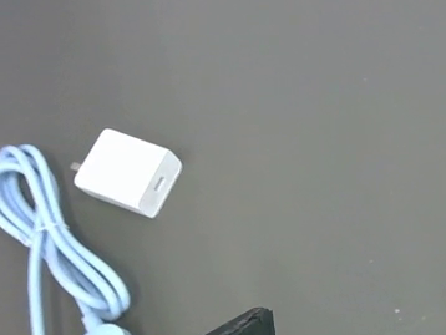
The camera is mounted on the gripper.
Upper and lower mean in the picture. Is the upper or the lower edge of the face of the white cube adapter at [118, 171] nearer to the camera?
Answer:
the lower edge
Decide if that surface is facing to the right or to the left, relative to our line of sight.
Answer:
to the left
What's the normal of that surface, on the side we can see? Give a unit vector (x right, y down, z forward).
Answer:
(-0.29, -0.40, -0.87)
